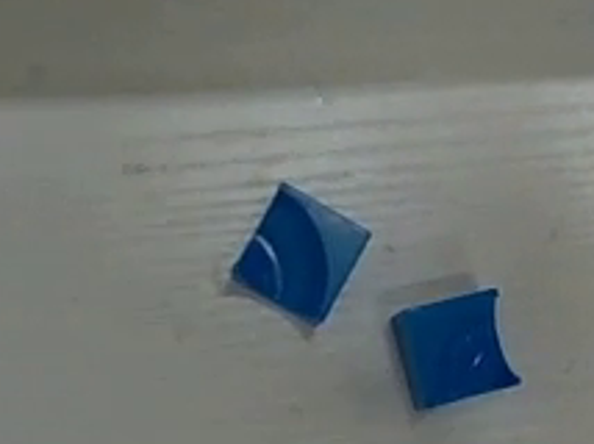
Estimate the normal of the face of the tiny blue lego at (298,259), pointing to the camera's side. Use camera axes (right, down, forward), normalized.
x=-0.11, y=-0.18, z=-0.98
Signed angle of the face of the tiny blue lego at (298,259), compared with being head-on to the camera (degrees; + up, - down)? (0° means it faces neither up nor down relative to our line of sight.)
8
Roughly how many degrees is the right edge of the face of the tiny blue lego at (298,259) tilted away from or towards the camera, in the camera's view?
7° towards the camera.
